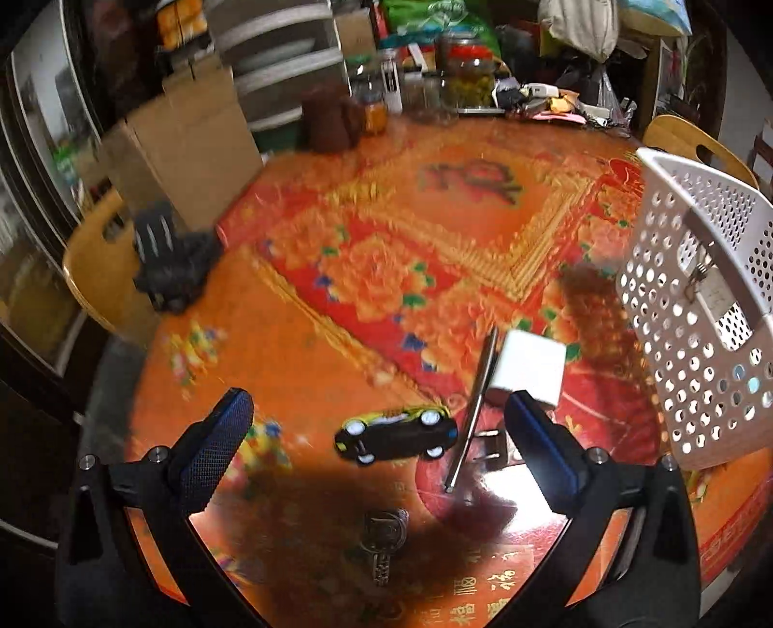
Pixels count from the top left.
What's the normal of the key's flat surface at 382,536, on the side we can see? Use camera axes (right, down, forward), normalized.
[-0.18, -0.56, -0.81]
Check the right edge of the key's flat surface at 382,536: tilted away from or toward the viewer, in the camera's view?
Toward the viewer.
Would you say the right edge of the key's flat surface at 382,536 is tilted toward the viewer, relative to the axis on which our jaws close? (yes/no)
Yes.
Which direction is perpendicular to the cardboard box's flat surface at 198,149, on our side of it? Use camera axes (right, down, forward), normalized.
[0.97, 0.06, -0.22]
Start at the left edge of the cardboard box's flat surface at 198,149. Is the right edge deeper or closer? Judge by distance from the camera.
Deeper.
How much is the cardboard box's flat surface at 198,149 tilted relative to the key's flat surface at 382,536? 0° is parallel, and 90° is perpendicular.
88°.
